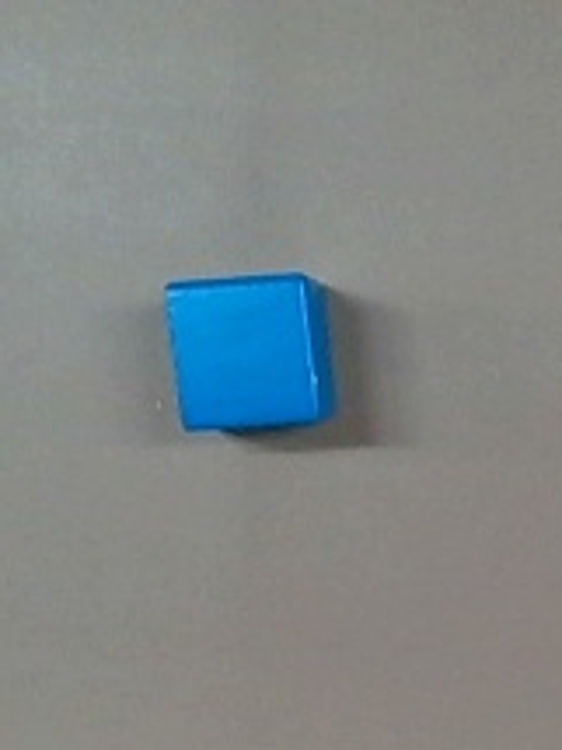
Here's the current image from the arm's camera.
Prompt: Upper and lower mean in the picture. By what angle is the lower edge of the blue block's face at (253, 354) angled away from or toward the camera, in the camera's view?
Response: away by 2 deg

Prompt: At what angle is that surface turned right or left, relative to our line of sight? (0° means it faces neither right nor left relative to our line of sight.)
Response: left by 10 deg

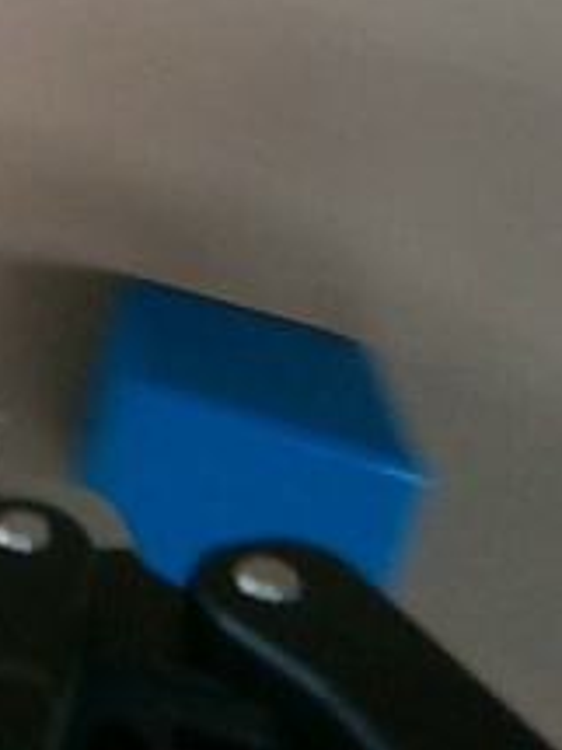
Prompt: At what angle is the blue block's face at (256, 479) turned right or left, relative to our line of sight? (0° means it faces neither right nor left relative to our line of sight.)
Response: right by 1 deg

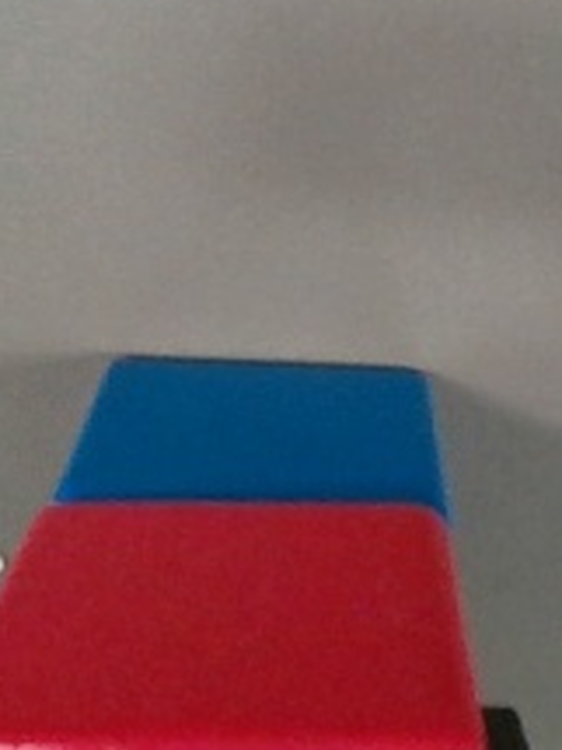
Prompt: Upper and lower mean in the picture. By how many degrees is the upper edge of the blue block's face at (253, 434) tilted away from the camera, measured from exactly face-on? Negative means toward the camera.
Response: 62

